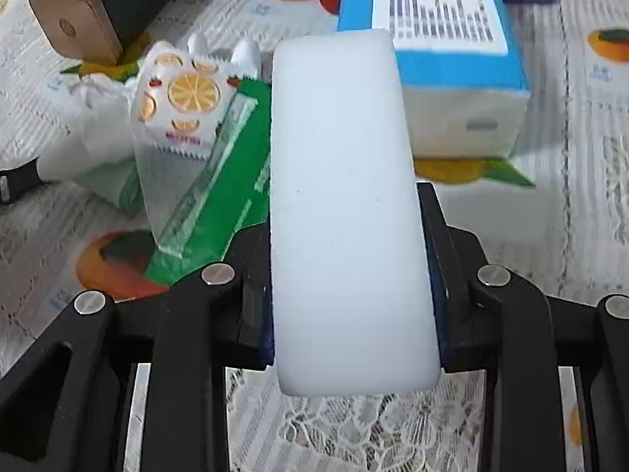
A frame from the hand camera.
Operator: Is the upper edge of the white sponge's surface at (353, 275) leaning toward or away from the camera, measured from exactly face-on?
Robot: Away.
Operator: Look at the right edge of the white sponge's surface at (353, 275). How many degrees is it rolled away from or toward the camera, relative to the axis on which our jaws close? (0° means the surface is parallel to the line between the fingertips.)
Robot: 0°.
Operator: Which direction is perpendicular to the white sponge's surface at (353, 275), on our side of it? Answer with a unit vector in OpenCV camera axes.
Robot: x=-0.08, y=-0.30, z=-0.95
